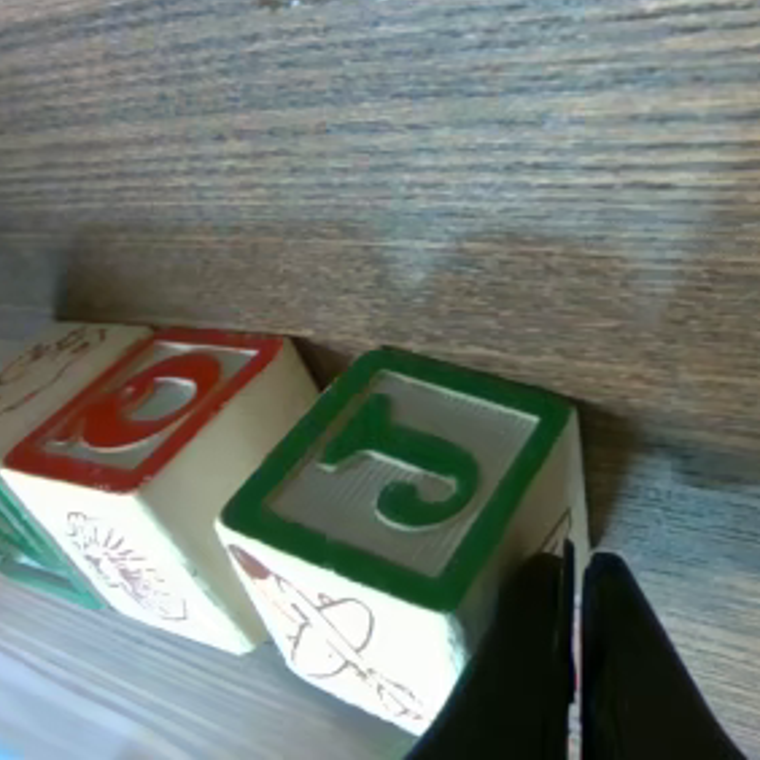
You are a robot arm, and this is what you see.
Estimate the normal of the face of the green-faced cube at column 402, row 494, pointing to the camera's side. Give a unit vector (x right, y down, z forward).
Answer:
x=-0.23, y=-0.70, z=-0.67
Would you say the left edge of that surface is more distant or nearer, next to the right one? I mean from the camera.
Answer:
More distant.
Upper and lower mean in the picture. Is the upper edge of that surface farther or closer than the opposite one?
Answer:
Farther.
